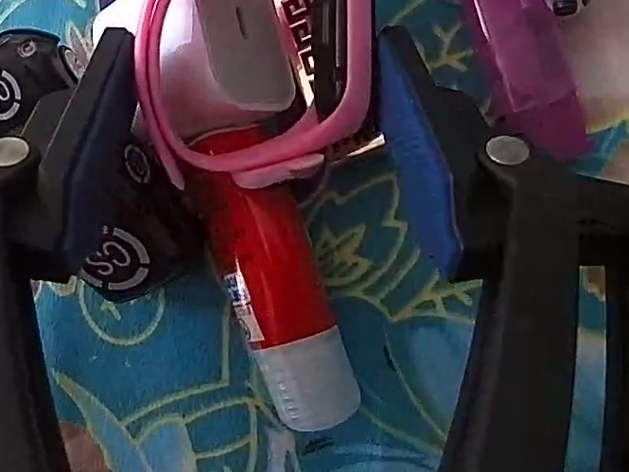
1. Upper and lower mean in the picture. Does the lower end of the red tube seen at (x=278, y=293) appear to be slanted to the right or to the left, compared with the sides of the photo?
Right.
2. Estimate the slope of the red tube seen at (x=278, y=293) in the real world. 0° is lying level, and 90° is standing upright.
5°.
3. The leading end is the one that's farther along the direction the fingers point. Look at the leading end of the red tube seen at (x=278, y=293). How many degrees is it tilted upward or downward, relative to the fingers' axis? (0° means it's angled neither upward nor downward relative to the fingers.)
Up by 42°.
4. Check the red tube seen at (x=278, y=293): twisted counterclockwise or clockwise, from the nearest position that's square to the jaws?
CCW.
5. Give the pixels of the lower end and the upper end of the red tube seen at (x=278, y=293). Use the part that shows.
(x=335, y=425) and (x=224, y=156)
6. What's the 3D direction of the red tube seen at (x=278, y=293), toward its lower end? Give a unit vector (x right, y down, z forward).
[0.37, 0.93, 0.06]
